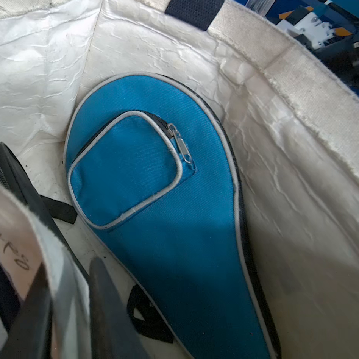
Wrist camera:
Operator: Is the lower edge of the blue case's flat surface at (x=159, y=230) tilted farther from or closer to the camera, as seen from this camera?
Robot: farther
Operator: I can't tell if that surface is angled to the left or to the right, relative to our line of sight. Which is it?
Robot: left
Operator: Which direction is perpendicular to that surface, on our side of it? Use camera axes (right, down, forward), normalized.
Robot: x=-0.35, y=0.31, z=-0.88
